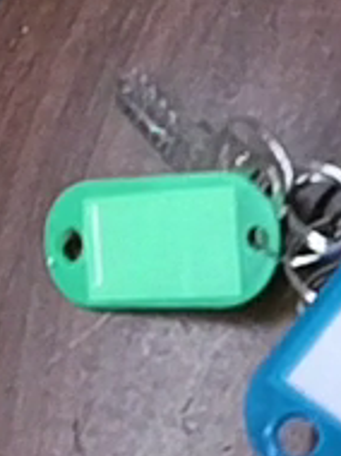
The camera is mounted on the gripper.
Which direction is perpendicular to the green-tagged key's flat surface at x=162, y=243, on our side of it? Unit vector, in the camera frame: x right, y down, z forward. [-0.43, 0.01, -0.90]
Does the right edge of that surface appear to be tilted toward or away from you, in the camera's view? Toward.
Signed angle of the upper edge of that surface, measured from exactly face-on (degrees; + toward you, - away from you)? 2
